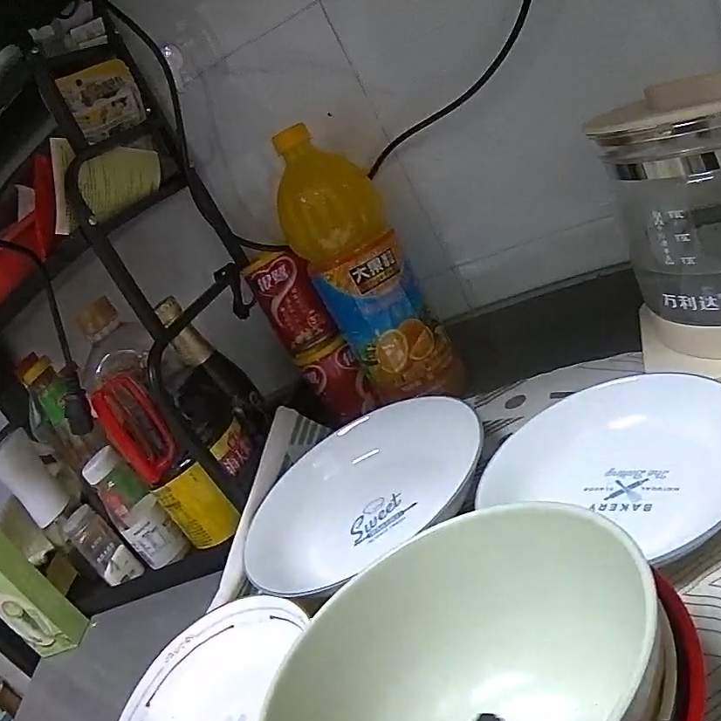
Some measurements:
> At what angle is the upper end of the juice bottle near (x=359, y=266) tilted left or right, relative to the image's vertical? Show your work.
Ends: upper (x=291, y=125); lower (x=431, y=409)
Result: left by 26 deg
